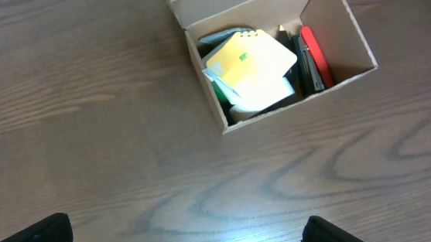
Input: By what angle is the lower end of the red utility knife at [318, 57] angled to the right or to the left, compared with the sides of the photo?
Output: 25° to the right.
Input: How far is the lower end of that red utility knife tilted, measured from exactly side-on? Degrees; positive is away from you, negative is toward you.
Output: -7
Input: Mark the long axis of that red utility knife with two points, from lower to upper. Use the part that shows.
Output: [331, 87] and [304, 26]
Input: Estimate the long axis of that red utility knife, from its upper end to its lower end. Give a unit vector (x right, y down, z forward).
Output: x=0.39, y=0.92, z=-0.07
